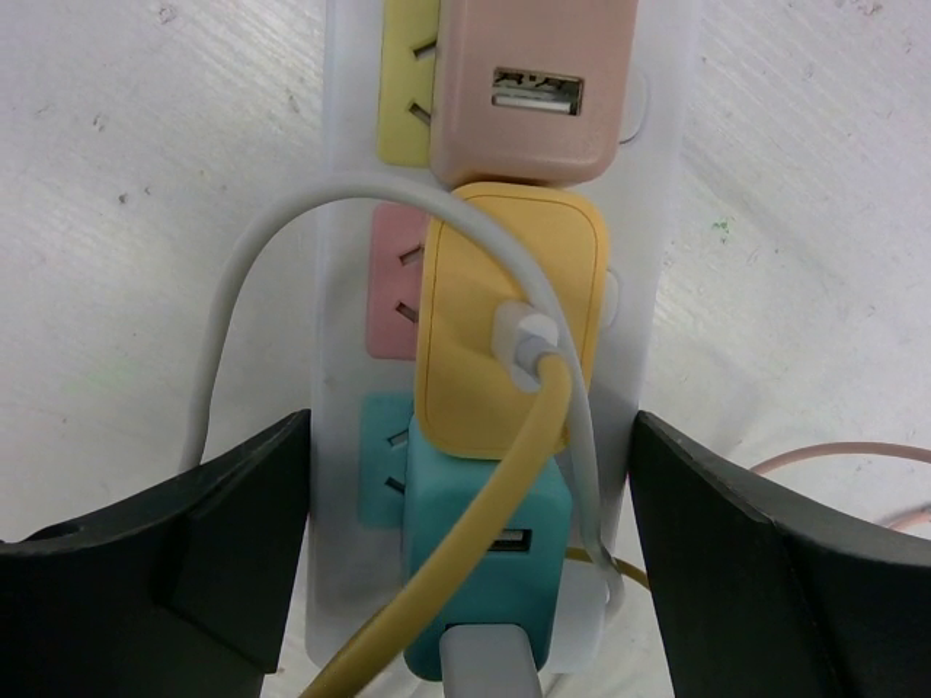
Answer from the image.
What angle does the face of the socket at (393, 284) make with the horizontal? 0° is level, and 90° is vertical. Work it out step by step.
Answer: Normal (right, down, forward): x=0.05, y=0.21, z=-0.98
Up: x=0.08, y=0.23, z=-0.97
Result: 2°.
